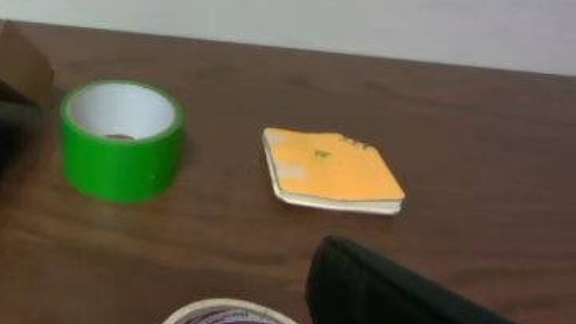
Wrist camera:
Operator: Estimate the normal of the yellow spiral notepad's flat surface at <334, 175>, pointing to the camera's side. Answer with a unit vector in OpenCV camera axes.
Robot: x=0.20, y=-0.79, z=-0.58
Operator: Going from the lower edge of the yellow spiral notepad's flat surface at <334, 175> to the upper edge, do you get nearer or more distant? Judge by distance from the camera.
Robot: more distant
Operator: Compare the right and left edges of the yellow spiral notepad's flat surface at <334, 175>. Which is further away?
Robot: right
